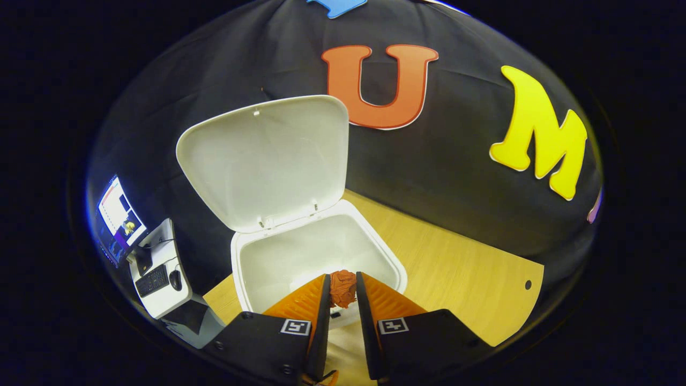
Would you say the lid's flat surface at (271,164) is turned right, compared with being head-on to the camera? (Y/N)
Y
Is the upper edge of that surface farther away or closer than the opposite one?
closer
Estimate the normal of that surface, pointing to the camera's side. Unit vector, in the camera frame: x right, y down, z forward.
[0.46, 0.60, -0.66]
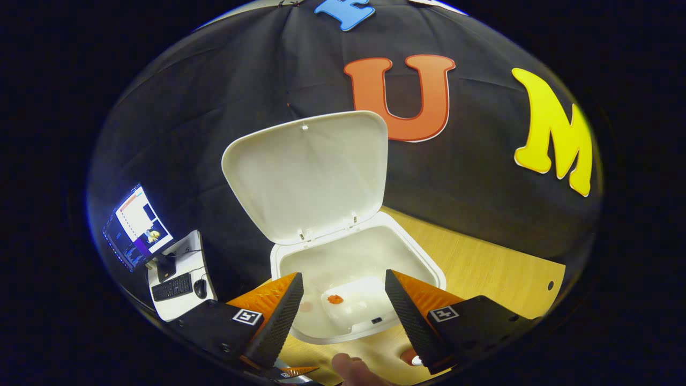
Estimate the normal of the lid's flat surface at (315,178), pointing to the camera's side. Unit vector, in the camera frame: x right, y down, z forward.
[0.37, 0.52, -0.77]
